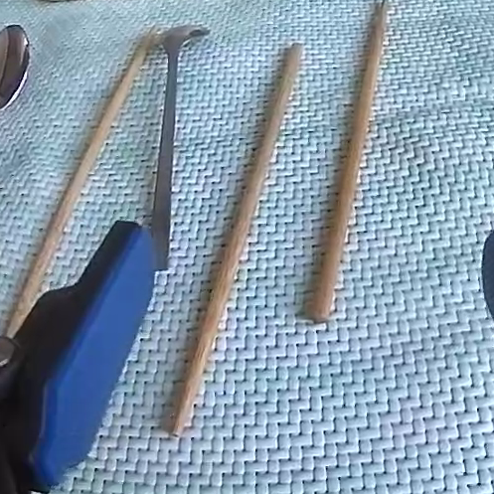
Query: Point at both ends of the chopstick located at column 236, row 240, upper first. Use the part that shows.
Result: column 298, row 44 and column 176, row 435
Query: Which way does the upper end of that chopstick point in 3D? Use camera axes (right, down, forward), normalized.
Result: [0.24, -0.81, 0.54]
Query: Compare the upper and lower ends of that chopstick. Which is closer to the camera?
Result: lower
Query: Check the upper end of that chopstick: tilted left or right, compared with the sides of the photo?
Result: right
